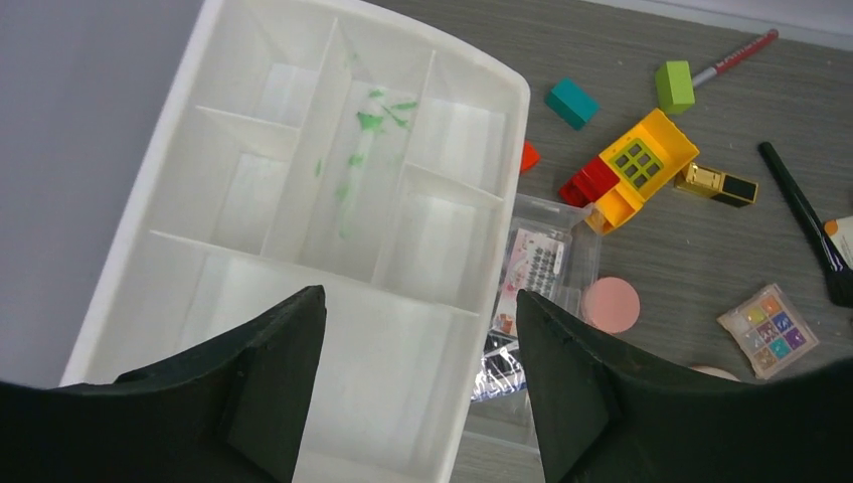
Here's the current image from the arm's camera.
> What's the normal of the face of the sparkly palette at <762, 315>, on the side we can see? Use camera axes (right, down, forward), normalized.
x=0.02, y=-0.18, z=-0.98
